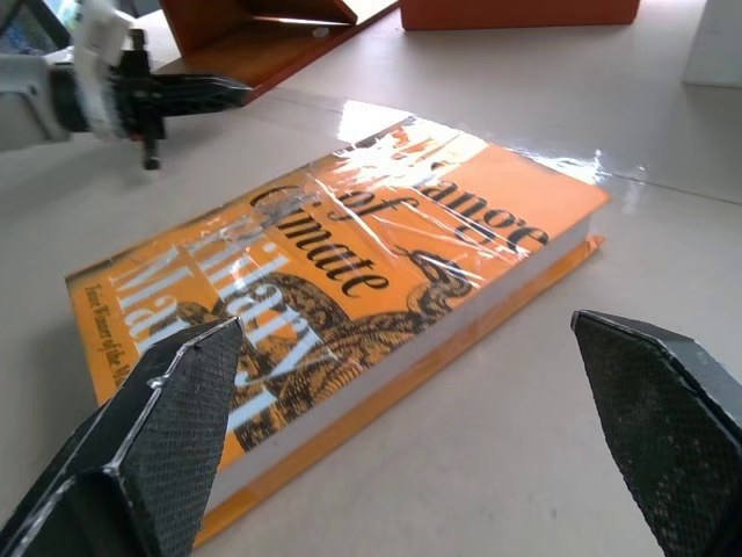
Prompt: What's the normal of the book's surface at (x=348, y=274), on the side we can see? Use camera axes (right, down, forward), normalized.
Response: (-0.15, -0.68, -0.72)

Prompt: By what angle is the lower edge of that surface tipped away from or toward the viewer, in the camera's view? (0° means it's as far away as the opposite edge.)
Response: toward by 44 deg

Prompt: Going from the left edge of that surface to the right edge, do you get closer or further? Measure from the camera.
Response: closer

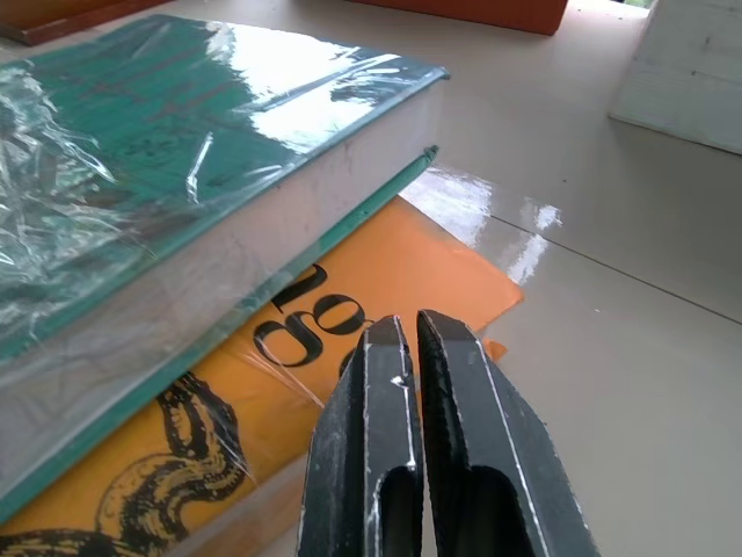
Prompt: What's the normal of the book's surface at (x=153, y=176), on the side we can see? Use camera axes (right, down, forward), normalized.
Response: (-0.03, -0.71, -0.70)

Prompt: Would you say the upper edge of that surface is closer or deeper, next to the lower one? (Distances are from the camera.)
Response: deeper

